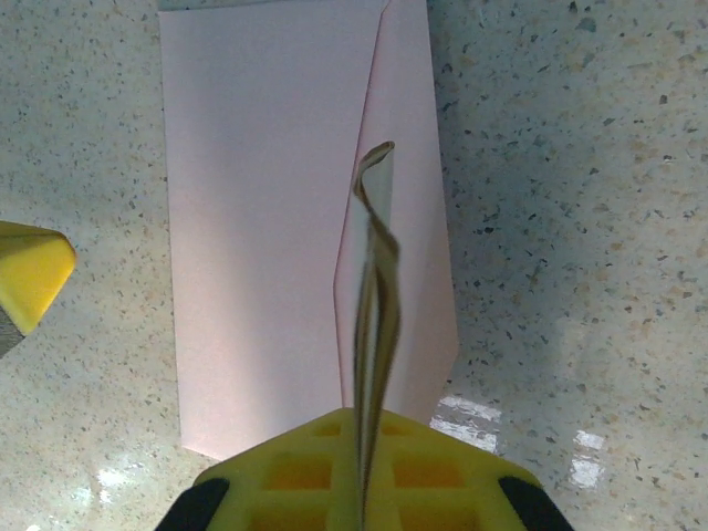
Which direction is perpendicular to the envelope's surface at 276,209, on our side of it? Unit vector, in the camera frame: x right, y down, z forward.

x=-0.40, y=0.19, z=-0.90

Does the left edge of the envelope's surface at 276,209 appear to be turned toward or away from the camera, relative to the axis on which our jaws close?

away

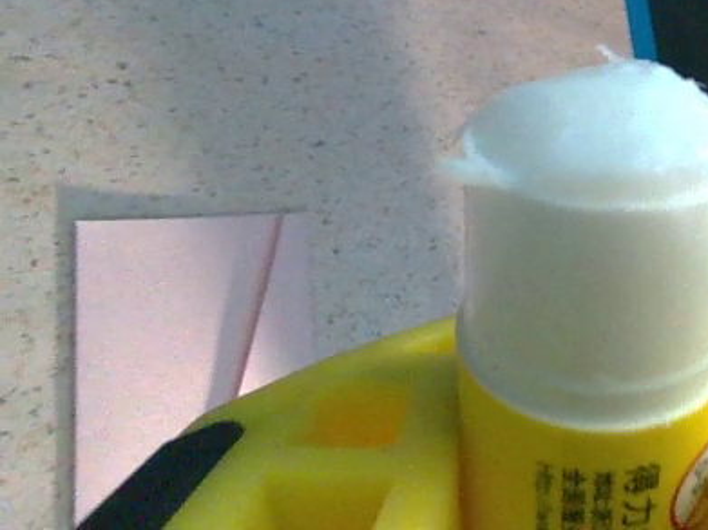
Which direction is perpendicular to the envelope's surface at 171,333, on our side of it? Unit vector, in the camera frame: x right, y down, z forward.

x=0.61, y=-0.09, z=-0.78

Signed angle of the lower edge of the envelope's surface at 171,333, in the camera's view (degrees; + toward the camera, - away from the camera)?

1

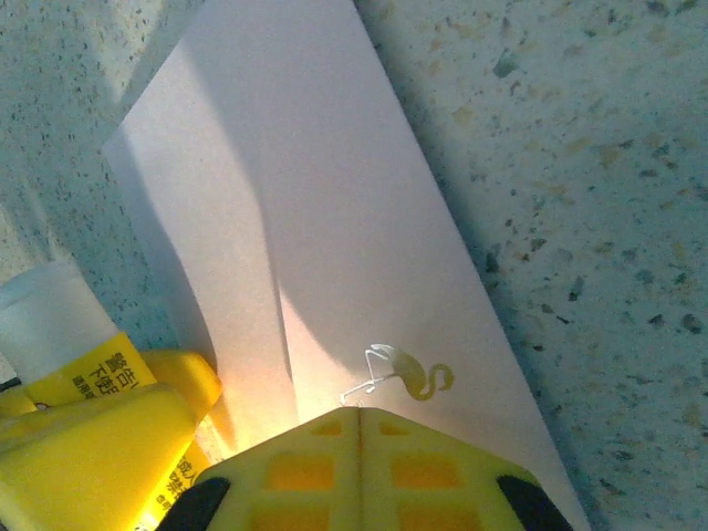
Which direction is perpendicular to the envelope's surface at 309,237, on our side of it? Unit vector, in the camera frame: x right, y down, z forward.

x=-0.55, y=0.17, z=-0.82

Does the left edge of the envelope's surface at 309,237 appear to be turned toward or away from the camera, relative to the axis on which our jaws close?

away

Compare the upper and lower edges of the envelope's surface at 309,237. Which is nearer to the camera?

upper

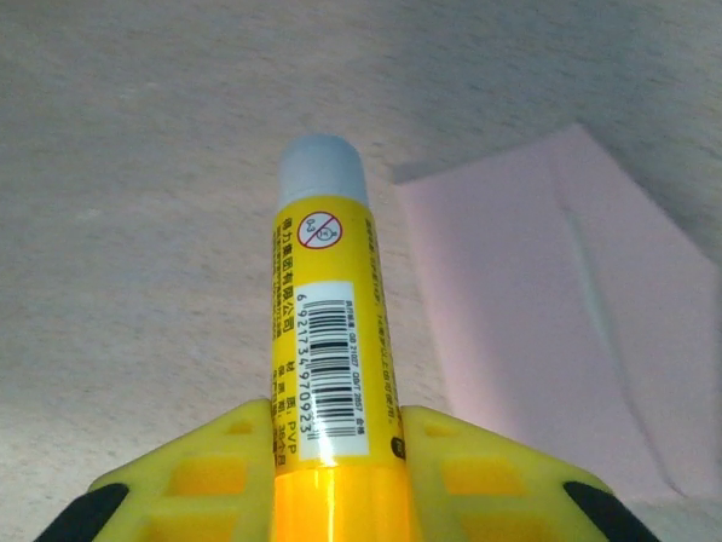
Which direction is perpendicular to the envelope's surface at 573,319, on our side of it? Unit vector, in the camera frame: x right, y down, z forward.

x=-0.32, y=-0.14, z=-0.94

